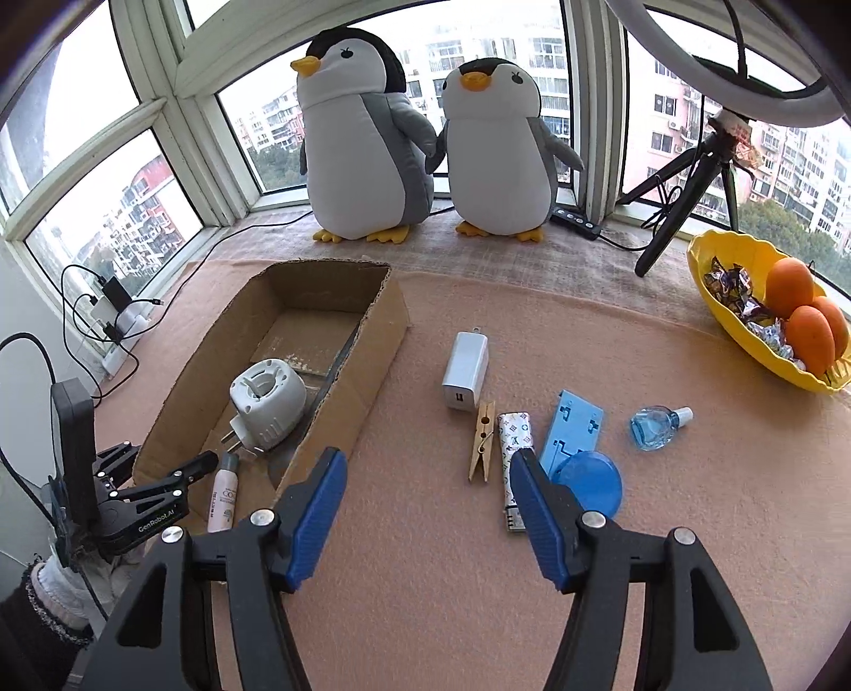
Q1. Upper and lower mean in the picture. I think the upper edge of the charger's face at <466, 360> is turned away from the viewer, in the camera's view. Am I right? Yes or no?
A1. Yes

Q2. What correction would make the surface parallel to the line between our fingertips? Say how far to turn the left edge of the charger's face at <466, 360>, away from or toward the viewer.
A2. Turn it toward the viewer by 8°

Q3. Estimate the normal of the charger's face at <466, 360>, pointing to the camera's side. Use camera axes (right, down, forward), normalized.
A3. x=-0.14, y=-0.61, z=-0.78

